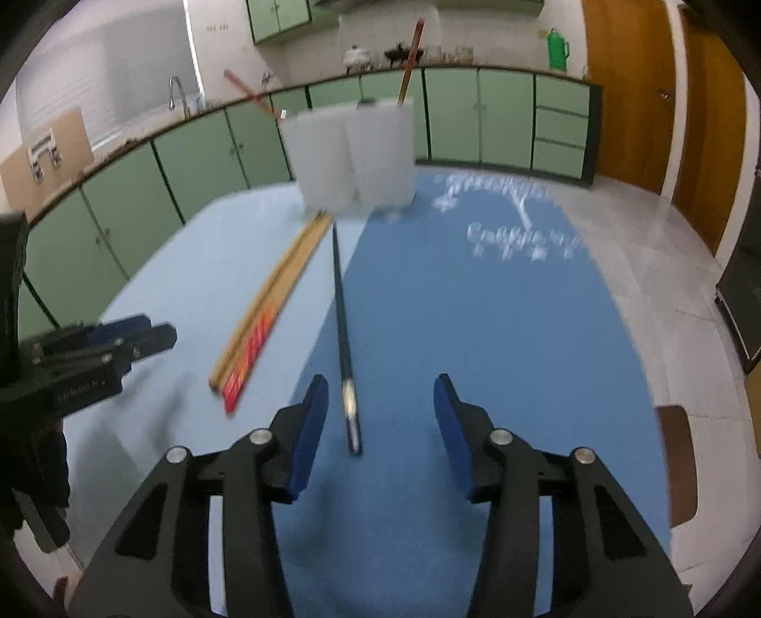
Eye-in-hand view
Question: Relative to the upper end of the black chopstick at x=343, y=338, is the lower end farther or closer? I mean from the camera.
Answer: Closer

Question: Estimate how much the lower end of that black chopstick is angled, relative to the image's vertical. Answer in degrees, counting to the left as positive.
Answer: -6

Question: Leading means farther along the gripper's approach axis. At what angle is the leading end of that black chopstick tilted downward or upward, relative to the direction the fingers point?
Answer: Up by 28 degrees

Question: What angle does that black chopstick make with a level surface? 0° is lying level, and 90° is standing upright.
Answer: 1 degree

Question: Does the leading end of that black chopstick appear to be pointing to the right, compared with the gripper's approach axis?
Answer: No

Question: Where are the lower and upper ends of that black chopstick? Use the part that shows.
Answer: x=356, y=455 and x=334, y=221

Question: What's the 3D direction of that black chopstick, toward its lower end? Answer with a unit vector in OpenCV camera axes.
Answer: x=0.16, y=0.67, z=-0.72

